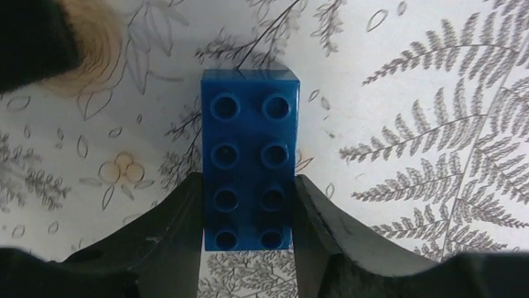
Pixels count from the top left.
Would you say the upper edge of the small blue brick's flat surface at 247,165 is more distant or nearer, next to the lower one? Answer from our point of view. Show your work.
Normal (right, down, forward): [0.07, 0.34, -0.94]
Result: Nearer.
